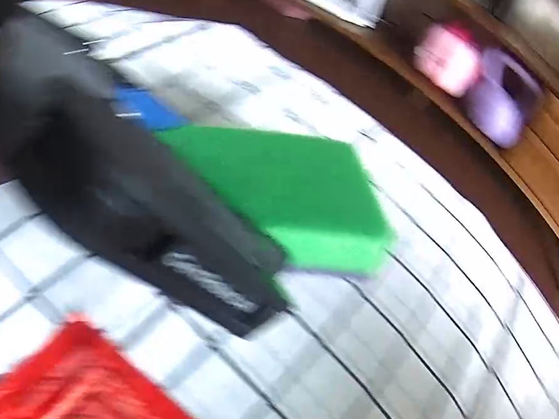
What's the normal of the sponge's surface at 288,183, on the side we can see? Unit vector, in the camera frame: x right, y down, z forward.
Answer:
(0.23, -0.68, -0.70)
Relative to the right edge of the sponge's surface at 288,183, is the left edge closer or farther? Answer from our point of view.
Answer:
Closer.
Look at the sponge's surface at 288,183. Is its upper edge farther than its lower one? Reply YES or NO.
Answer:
YES
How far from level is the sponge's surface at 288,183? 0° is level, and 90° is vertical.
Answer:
8 degrees.
